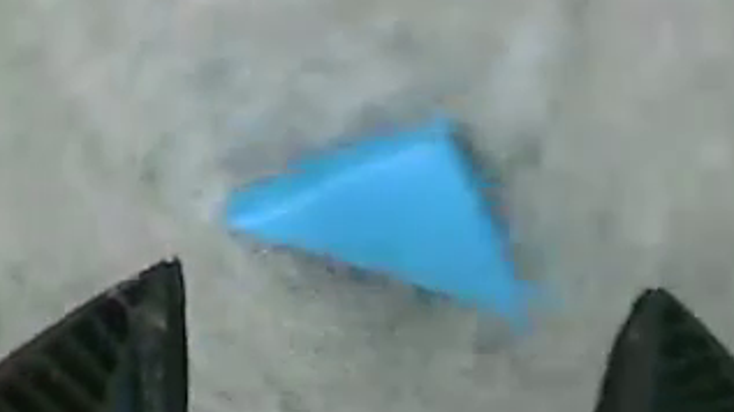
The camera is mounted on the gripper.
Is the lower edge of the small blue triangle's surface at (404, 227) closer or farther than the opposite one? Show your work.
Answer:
Normal (right, down, forward): x=-0.02, y=0.52, z=-0.85
Result: Farther
